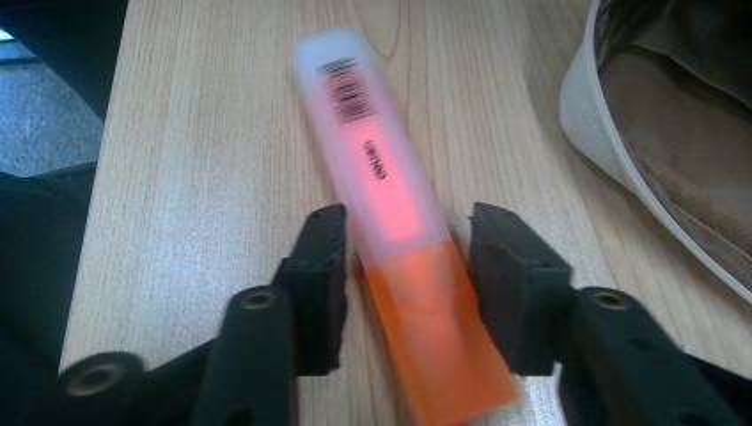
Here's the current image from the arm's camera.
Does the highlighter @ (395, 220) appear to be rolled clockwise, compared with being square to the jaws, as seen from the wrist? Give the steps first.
Ends: upper (323, 30); lower (469, 417)
Axis, lower to upper (right, down, forward): (-0.32, -0.89, 0.32)
Fingers: (-0.01, -0.31, 0.95)
Result: no

